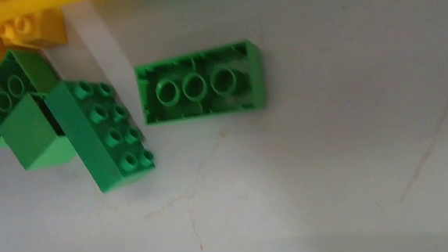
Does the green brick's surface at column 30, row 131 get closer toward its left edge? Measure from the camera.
Nope.
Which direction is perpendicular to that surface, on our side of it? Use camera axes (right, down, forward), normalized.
[-0.37, 0.06, -0.93]
